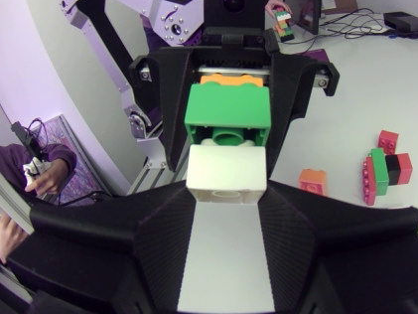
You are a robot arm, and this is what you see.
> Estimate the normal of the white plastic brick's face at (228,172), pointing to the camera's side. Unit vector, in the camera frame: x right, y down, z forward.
x=-0.11, y=-0.38, z=-0.92
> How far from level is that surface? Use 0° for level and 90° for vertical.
31°
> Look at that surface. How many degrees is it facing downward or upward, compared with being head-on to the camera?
19° up
